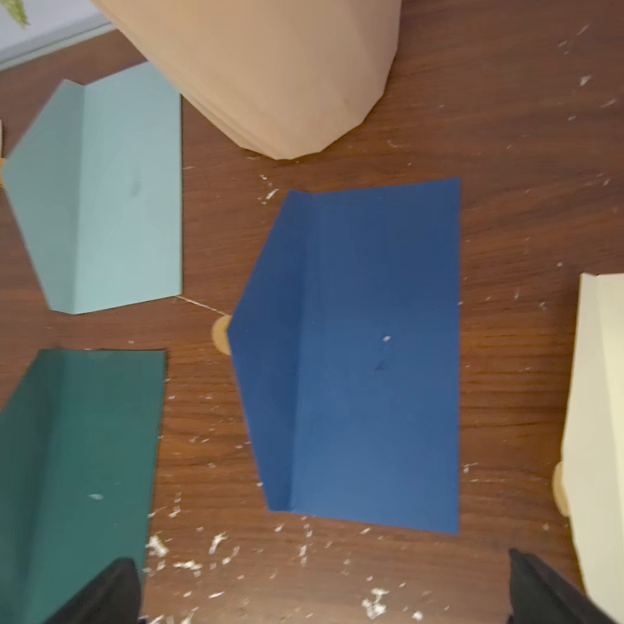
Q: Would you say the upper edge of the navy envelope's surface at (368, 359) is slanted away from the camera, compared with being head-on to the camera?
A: yes
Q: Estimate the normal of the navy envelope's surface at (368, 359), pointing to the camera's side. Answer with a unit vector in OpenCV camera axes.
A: x=-0.23, y=-0.32, z=-0.92
